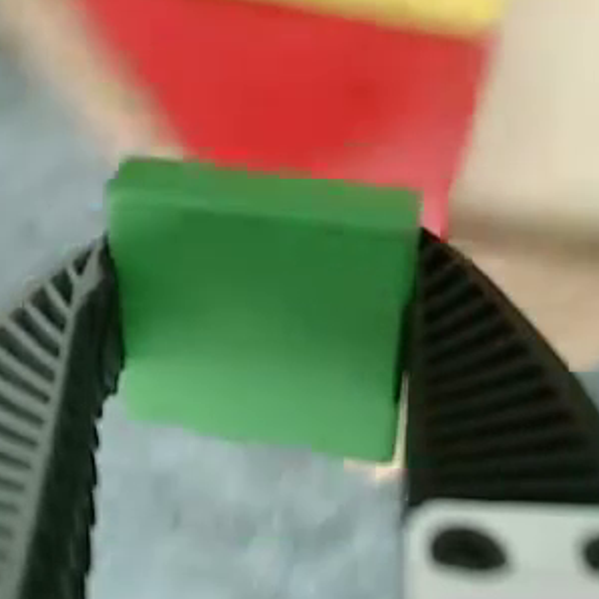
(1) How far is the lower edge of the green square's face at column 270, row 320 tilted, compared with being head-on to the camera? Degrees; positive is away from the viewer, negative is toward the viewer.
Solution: 38
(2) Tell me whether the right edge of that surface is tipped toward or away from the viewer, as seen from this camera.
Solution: toward
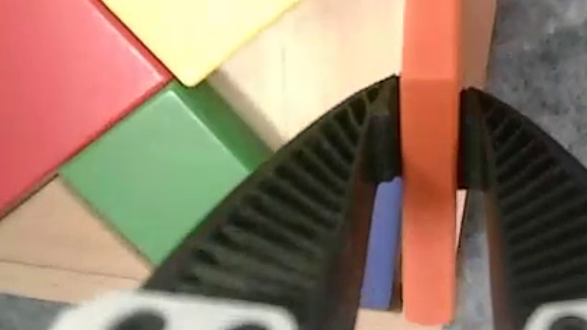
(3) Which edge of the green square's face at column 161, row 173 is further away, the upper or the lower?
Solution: the lower edge
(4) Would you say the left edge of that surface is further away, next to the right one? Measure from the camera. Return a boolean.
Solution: true
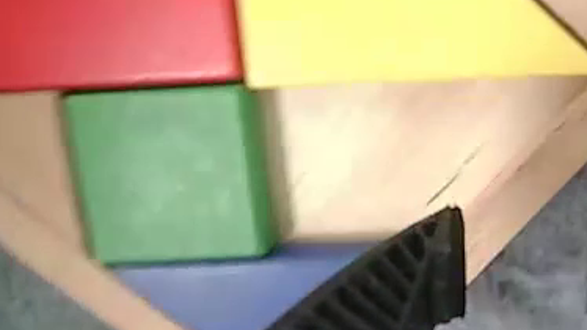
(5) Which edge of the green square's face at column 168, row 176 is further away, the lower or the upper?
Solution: the lower edge
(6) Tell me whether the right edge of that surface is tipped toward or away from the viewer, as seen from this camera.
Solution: toward
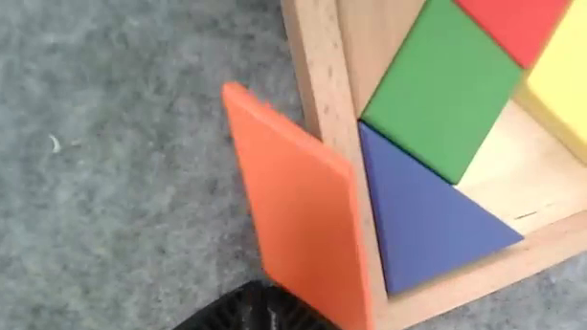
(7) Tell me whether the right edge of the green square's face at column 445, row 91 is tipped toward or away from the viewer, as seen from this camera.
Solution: away
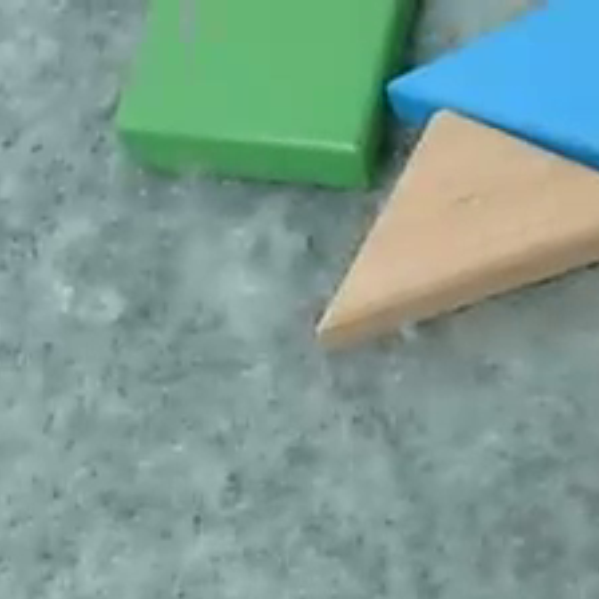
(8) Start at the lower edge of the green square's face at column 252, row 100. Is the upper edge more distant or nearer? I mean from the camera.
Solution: more distant
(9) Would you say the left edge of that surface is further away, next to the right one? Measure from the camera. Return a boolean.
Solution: true
